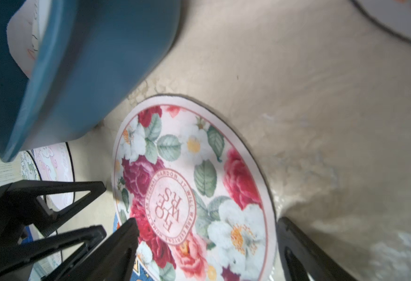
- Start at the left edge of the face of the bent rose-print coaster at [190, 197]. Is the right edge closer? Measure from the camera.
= yes
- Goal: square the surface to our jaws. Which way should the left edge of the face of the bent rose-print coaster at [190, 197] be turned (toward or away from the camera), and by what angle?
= turn it toward the camera by 30 degrees
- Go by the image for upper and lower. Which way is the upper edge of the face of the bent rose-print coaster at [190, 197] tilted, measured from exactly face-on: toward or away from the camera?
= toward the camera
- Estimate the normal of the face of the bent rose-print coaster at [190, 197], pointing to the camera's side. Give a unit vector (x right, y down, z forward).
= (-0.52, 0.15, -0.84)
